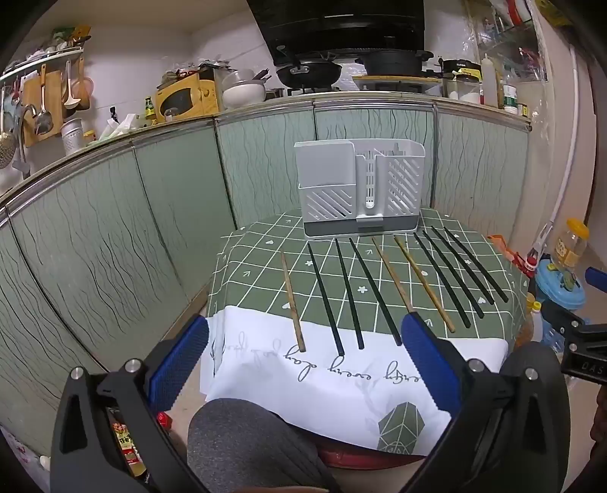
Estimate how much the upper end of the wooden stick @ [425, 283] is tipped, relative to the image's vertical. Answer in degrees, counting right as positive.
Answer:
-31
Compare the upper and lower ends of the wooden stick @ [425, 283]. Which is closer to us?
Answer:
Lower.
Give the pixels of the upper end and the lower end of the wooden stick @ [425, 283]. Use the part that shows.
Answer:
[393, 235] and [453, 333]
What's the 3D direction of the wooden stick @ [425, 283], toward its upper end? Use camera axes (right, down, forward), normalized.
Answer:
(-0.04, -0.54, 0.84)
